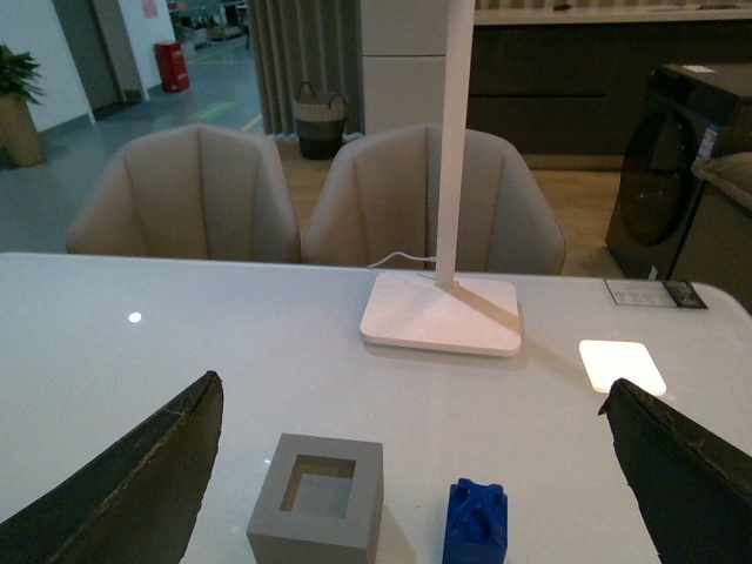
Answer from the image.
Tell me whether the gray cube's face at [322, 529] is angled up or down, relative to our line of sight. up
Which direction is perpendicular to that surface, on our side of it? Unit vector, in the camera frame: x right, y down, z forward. x=-0.03, y=-0.83, z=-0.56
